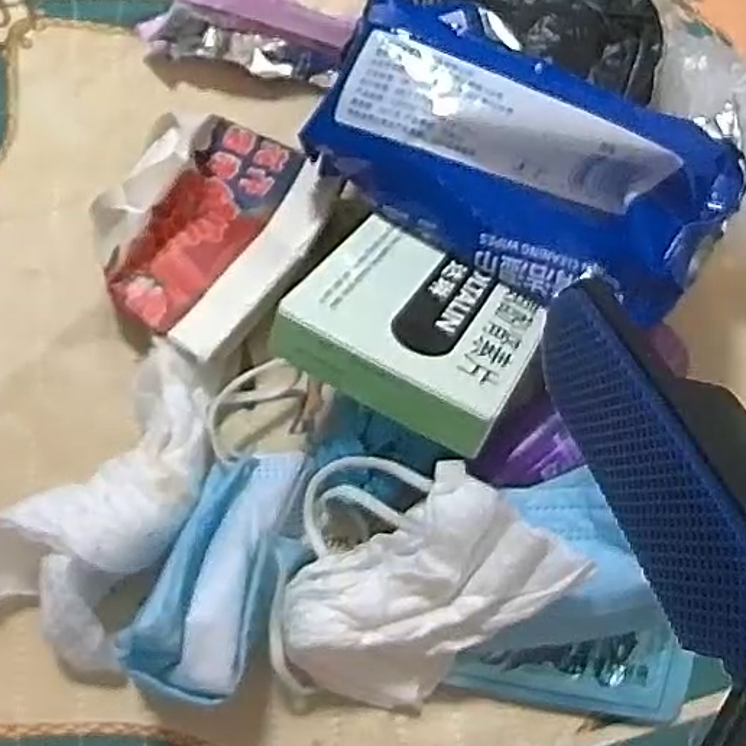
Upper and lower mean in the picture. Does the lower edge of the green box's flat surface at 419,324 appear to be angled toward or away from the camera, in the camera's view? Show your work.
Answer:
Normal (right, down, forward): (0.24, -0.69, -0.69)
Result: toward the camera
